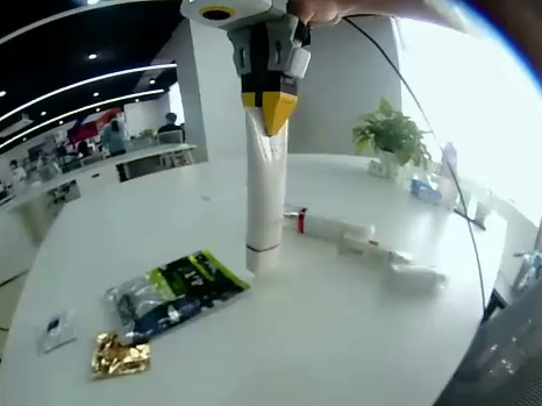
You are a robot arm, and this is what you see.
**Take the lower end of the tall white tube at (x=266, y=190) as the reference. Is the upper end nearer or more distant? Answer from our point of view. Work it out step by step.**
Ends: upper (x=268, y=107); lower (x=260, y=274)
Axis, lower to upper (right, down, forward): x=0.08, y=-0.96, z=-0.26
Result: Nearer

